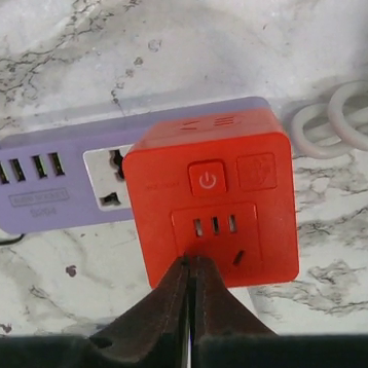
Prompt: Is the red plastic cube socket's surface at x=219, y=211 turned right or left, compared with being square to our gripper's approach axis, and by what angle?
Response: 3° left

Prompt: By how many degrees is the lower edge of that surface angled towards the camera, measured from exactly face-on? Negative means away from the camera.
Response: -21

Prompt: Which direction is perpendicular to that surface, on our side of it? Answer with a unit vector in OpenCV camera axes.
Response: [-0.11, 0.29, -0.95]

